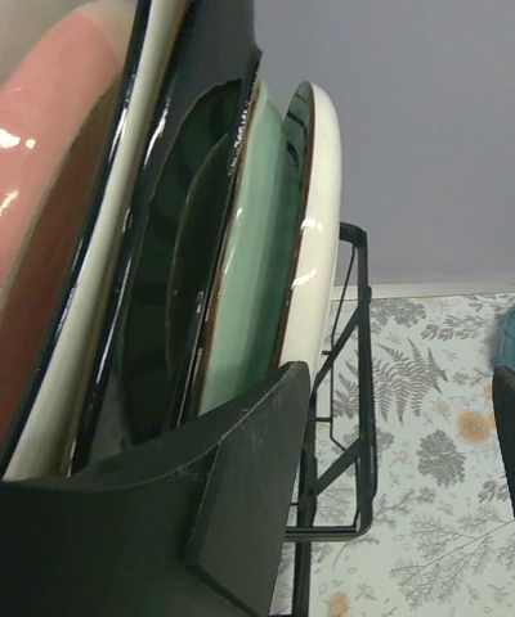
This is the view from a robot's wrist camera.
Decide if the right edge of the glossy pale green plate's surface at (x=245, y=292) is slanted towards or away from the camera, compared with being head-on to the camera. away from the camera
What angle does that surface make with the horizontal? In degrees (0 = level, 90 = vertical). 39 degrees
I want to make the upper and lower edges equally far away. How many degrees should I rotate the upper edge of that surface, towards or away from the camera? turn it 10 degrees towards the camera
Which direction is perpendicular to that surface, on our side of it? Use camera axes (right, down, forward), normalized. x=0.65, y=-0.11, z=-0.75
